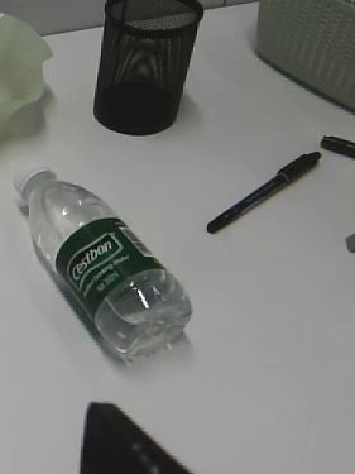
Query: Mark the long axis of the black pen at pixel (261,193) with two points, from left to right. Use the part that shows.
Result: (208,231) and (319,152)
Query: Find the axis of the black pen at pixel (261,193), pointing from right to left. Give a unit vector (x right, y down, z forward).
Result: [-0.63, 0.46, -0.62]
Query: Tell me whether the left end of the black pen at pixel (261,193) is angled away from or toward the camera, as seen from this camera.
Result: Toward the camera
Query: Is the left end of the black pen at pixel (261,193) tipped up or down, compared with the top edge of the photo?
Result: Down
